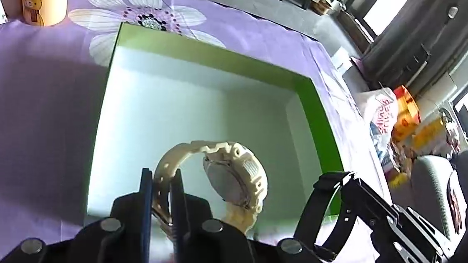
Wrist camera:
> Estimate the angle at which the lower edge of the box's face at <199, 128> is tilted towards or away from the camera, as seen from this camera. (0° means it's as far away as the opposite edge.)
towards by 34 degrees
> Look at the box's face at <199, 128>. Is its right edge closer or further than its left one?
further
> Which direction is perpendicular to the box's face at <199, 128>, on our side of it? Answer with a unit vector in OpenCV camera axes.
x=0.49, y=-0.50, z=-0.71
